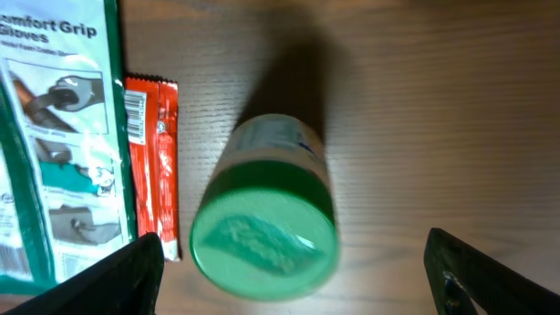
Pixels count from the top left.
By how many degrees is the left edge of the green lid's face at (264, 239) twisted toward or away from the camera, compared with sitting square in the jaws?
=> Away by 2 deg.
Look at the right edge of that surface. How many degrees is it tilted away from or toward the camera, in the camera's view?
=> Toward by 8 deg.
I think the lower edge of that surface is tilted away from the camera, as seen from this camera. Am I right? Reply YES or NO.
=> YES
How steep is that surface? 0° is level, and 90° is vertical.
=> 8 deg.
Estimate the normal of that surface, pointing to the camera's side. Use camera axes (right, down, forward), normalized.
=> x=-0.07, y=0.35, z=-0.93
